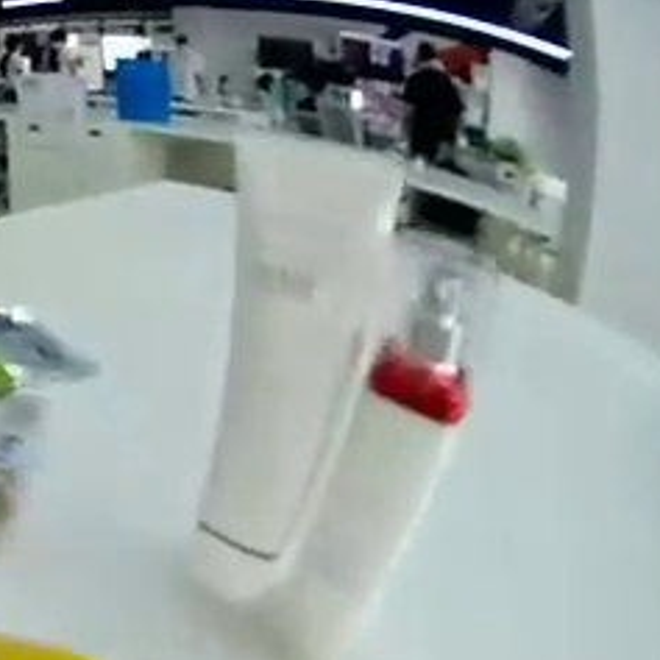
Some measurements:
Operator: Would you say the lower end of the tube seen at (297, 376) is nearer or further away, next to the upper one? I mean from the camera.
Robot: Further away.
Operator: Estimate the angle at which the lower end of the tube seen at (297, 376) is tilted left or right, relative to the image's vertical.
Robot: 13 degrees left.
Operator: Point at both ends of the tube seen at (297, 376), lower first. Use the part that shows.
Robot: (224, 599) and (329, 145)
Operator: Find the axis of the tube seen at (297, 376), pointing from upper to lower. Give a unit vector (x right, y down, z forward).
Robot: x=-0.23, y=0.93, z=0.28
